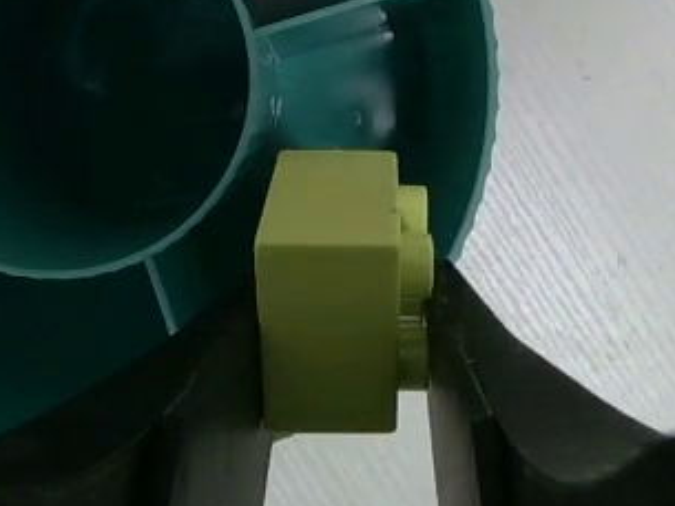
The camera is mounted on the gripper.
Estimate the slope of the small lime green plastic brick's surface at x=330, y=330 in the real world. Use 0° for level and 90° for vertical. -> 17°
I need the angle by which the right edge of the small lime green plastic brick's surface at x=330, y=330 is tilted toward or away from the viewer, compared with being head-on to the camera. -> away by 1°
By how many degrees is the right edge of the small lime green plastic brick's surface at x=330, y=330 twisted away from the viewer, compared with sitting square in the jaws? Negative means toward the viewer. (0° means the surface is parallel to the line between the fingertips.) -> 4
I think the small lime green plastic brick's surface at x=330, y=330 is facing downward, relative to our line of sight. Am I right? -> yes
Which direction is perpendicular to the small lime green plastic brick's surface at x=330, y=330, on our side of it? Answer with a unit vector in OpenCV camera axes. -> (0.03, 0.43, -0.90)
